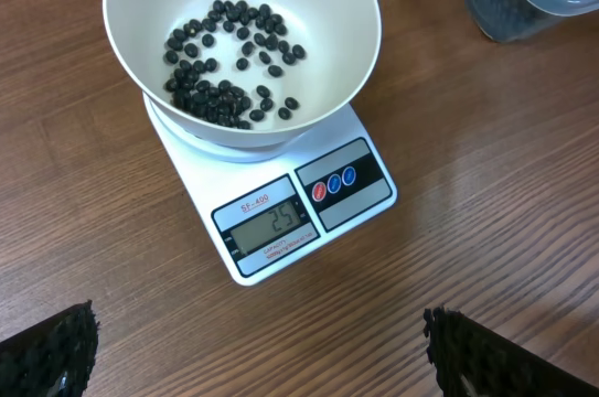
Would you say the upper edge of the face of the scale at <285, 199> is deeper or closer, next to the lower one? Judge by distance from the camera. Deeper.
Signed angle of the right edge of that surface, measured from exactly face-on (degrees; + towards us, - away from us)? -14
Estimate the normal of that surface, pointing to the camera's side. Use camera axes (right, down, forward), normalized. x=0.27, y=-0.14, z=-0.95
